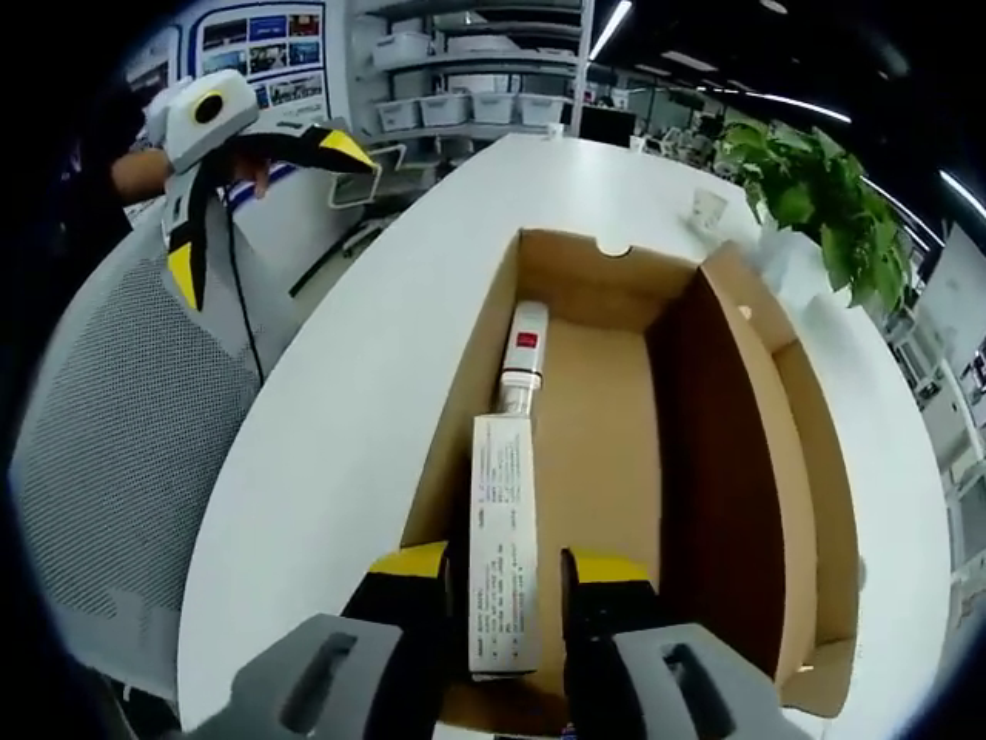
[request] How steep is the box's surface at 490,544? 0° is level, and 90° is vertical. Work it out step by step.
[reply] Normal (right, down, forward): [0.03, -0.71, -0.70]
Up: [0.00, -0.66, -0.76]
Result: 5°.
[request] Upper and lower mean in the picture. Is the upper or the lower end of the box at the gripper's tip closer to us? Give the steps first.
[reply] Ends: upper 505,415; lower 500,679
Axis, lower to upper (right, down, forward): [0.05, -0.70, 0.71]
Result: The lower end.
